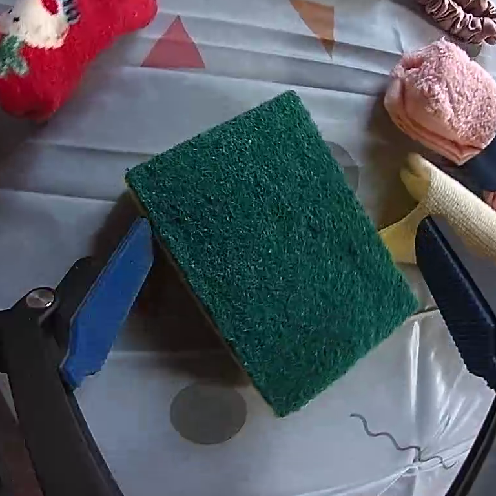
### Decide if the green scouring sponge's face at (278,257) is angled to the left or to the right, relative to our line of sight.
to the right

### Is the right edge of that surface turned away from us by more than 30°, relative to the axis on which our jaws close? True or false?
false

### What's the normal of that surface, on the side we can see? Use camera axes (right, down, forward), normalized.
x=0.19, y=0.03, z=-0.98

